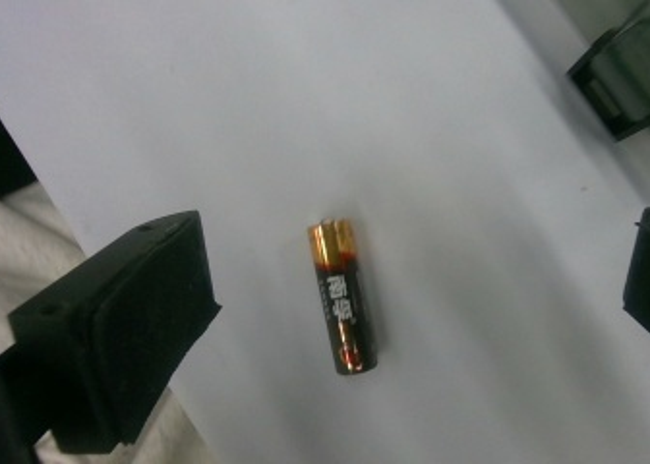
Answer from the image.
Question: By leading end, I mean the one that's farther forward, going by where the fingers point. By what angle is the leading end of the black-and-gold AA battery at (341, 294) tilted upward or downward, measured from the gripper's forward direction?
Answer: 72 deg upward

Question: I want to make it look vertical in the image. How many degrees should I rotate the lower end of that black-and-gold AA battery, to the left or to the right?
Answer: Turn it 11 deg to the left

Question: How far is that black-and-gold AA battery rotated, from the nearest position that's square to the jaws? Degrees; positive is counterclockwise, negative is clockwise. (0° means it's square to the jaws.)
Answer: 12

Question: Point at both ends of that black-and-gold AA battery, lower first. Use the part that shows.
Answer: (357, 373) and (326, 219)

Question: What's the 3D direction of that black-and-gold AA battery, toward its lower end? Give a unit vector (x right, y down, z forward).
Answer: [0.19, 0.98, -0.03]

